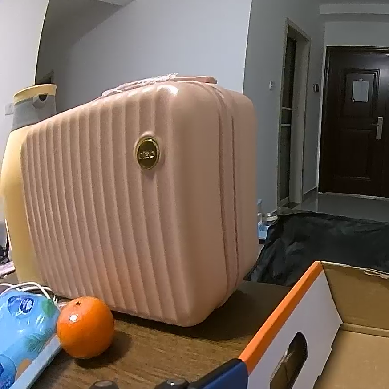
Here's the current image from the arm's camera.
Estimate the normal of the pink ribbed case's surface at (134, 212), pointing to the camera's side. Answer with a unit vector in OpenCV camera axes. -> [-0.53, 0.20, -0.82]
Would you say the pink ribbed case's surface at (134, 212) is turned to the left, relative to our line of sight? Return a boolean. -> true
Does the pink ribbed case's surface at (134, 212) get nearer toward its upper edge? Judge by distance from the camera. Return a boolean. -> true
